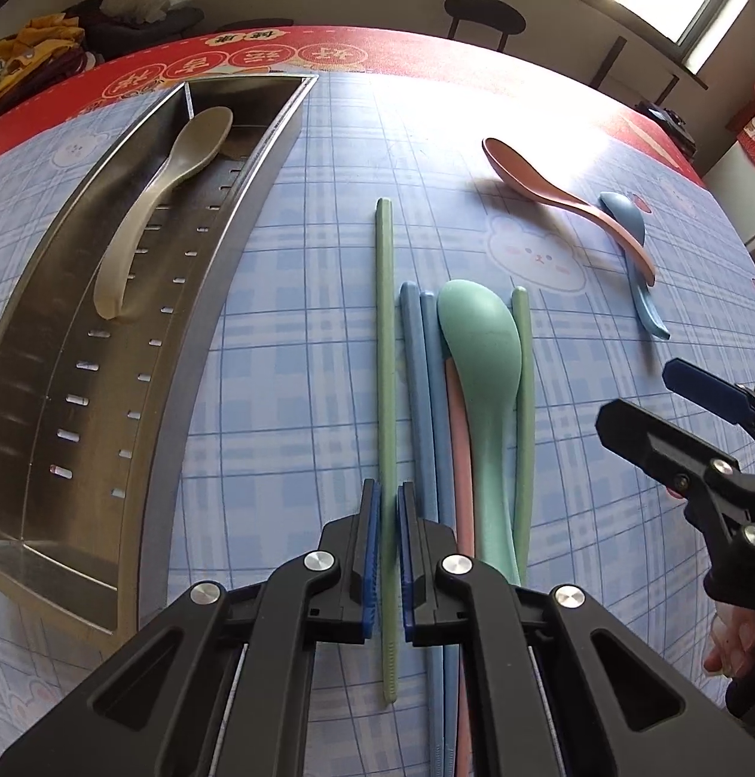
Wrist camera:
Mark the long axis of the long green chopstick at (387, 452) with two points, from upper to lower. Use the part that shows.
(384, 198) and (390, 703)
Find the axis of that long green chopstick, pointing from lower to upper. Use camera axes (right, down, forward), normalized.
(-0.01, -0.95, 0.32)
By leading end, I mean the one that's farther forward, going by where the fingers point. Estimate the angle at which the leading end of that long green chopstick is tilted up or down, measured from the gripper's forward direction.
57° up
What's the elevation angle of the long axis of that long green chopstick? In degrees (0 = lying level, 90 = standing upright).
1°
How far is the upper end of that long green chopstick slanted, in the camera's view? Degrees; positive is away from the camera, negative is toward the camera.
15
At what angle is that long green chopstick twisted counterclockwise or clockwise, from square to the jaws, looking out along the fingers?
1° counterclockwise
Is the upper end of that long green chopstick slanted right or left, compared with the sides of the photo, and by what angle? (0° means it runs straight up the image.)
1° left
